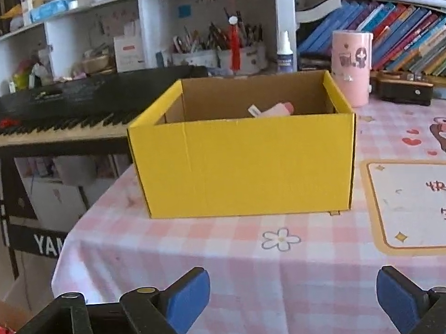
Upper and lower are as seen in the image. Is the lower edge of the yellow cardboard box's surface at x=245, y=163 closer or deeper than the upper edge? deeper
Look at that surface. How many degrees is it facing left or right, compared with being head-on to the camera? left by 5 degrees
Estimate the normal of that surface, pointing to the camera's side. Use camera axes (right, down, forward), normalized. x=-0.14, y=0.48, z=-0.87
